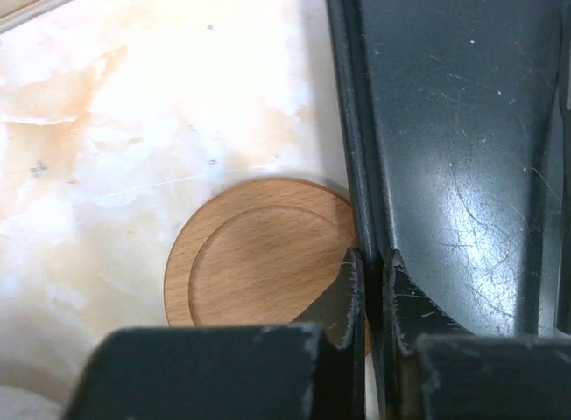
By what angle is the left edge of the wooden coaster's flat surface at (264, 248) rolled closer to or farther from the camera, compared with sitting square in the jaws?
6 degrees closer
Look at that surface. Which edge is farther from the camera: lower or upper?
lower
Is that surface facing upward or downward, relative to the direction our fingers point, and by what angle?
45 degrees up
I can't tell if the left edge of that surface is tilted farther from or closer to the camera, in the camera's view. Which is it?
farther
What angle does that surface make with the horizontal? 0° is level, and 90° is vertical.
4 degrees
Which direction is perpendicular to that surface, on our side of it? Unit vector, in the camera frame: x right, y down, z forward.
[-0.13, 0.09, -0.99]
